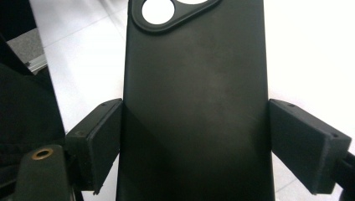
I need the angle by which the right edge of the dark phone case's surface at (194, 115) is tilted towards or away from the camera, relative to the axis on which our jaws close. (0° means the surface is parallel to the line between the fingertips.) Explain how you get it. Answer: Normal (right, down, forward): x=-0.01, y=-0.10, z=-1.00
Line between the fingertips: x=1.00, y=0.01, z=0.01
Result: 1° towards.
